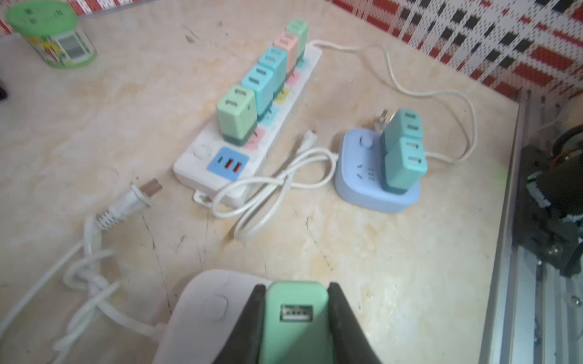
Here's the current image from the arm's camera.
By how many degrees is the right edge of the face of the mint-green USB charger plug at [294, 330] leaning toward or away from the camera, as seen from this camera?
5° away
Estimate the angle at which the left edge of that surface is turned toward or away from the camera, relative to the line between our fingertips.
5° toward
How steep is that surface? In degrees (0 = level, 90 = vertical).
5°
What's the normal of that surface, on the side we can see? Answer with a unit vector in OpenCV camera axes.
[0.08, -0.43, -0.90]
